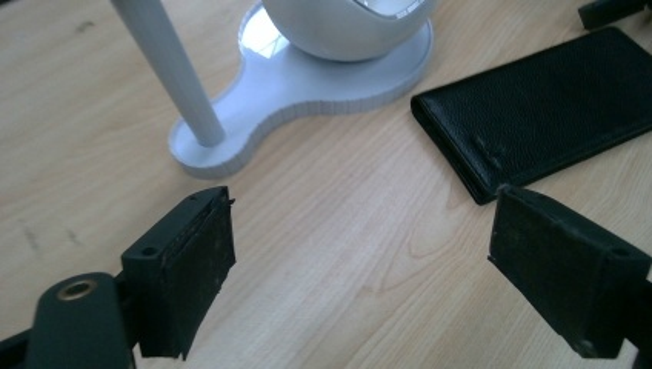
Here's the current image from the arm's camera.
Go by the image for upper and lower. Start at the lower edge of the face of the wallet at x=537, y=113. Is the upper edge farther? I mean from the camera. Yes
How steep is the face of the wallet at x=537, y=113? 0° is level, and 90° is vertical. 2°
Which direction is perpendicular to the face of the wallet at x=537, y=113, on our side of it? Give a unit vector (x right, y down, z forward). [-0.01, -0.46, -0.89]
